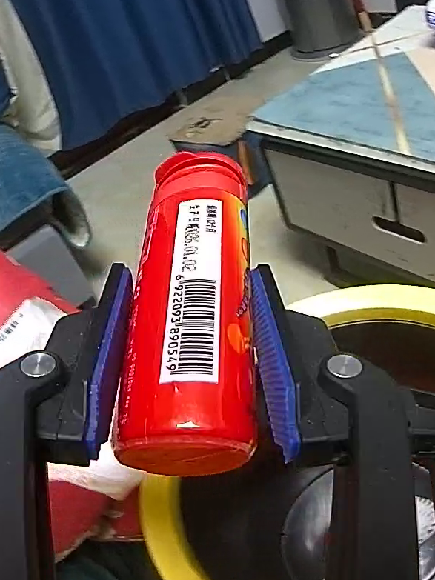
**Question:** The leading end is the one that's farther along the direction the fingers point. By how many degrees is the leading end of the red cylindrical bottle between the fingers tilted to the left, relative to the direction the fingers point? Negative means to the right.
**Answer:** -3

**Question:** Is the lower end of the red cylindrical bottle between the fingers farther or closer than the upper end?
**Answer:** Closer

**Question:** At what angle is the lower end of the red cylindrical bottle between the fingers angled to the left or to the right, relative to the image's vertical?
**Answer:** 3 deg left

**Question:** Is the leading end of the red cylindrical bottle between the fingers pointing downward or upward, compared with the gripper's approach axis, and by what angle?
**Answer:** 22 deg up

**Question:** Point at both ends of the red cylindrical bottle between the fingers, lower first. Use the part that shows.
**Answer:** 183,476 and 199,152

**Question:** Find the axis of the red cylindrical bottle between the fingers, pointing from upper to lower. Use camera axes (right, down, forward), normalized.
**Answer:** x=0.00, y=0.79, z=-0.61

